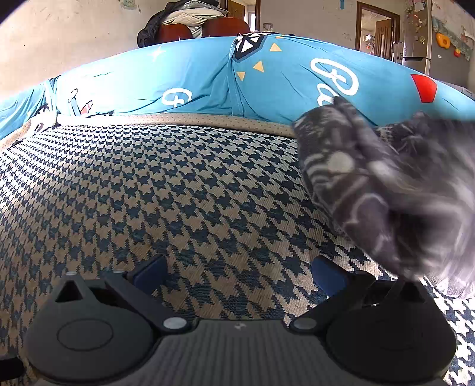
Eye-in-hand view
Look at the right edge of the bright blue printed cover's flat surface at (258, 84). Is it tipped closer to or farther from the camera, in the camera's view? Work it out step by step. Normal (right, down, forward): [-0.32, 0.22, -0.92]
Result: Closer
